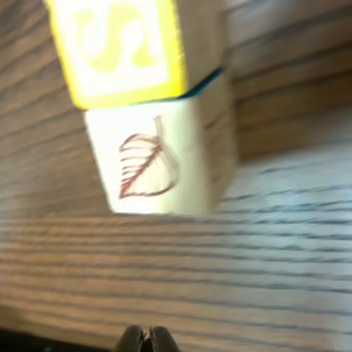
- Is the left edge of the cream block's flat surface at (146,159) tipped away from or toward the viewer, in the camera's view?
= away
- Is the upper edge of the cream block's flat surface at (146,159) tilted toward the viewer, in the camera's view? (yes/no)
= yes
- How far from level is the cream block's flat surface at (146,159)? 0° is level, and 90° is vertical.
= 3 deg
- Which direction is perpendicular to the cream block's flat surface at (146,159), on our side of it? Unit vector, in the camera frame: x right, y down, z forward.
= x=-0.33, y=0.41, z=-0.85
